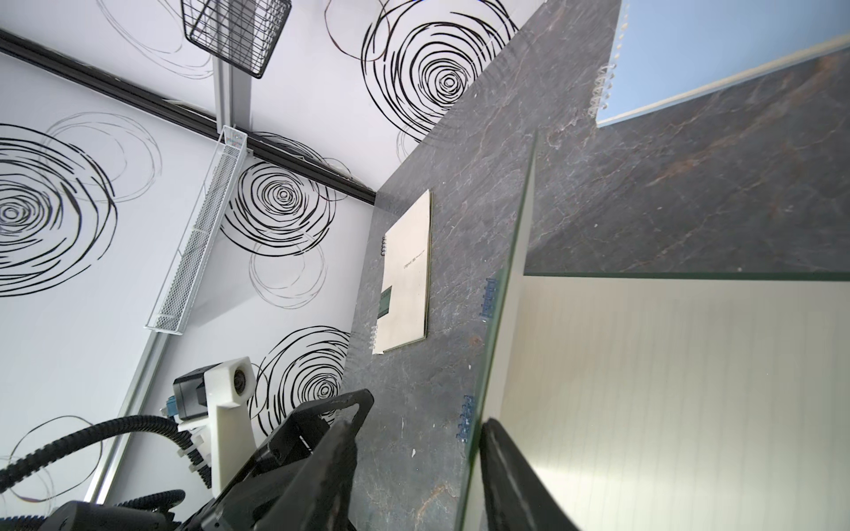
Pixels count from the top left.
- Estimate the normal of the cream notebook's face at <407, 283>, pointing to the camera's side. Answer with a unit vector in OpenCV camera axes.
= x=-0.84, y=-0.28, z=-0.47
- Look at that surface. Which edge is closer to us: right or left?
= Right.
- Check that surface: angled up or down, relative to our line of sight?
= Up.
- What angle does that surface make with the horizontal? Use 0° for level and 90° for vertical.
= 0 degrees.
